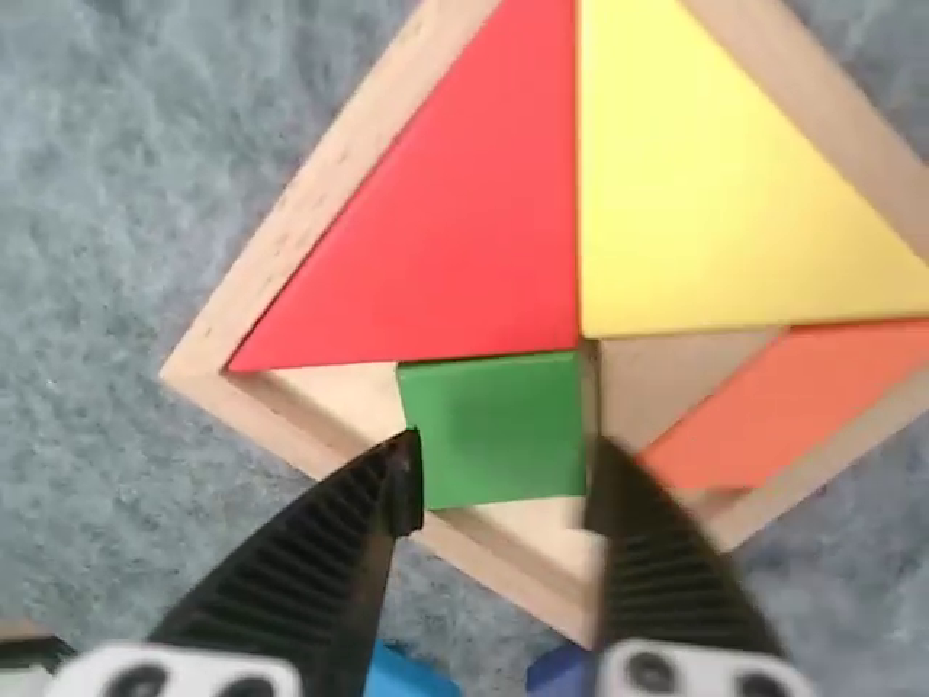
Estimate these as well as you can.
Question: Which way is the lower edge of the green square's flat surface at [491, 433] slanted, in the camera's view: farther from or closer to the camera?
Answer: Farther

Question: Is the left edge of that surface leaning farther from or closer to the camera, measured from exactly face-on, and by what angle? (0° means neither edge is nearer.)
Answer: 0°

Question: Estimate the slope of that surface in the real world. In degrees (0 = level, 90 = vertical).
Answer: 2°

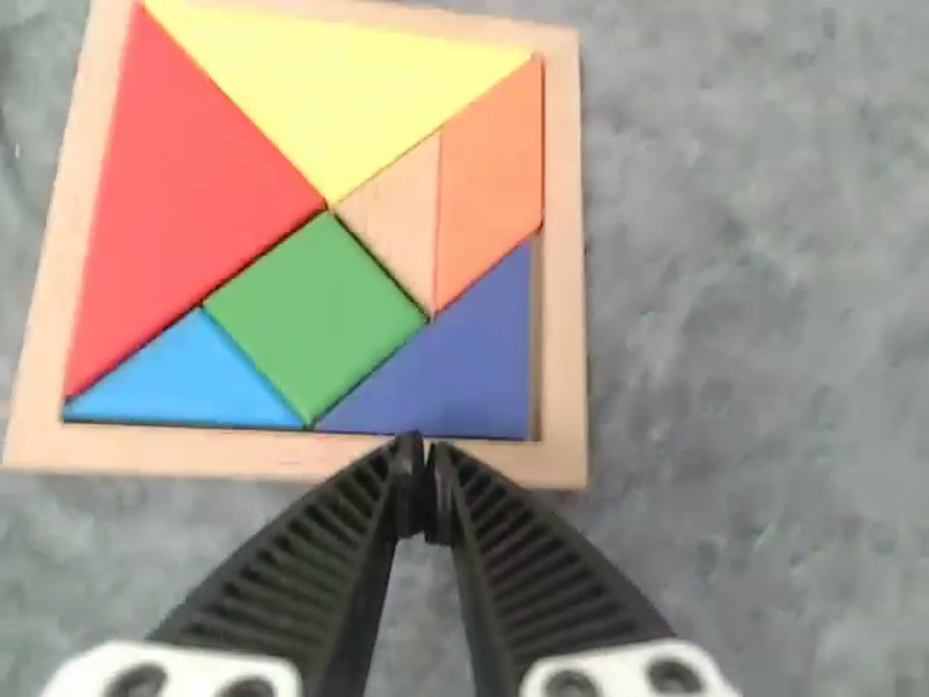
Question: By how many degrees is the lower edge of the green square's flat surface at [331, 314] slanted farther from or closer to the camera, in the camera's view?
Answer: 15° closer

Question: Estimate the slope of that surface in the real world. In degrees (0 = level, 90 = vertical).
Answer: 0°

